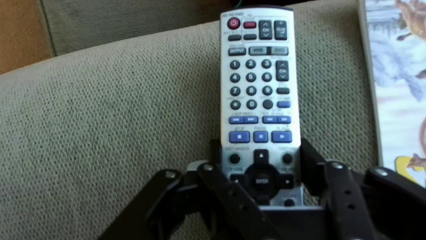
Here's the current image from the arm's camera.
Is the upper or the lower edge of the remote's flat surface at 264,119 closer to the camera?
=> The lower edge
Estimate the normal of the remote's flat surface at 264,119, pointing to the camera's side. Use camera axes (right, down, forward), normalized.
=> (-0.03, -0.19, -0.98)
